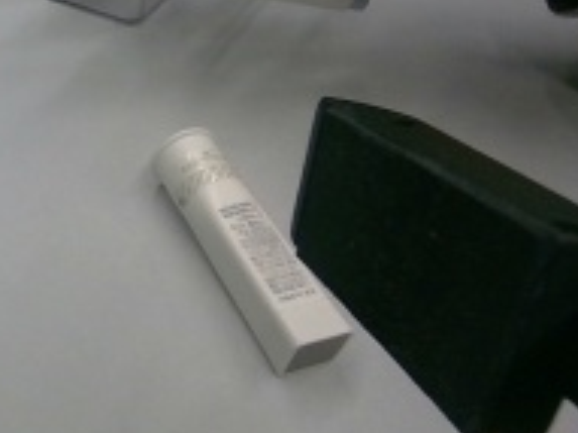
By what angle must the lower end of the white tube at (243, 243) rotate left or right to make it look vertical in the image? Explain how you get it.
Ends: lower (322, 361); upper (171, 138)
Result: turn it 34° left
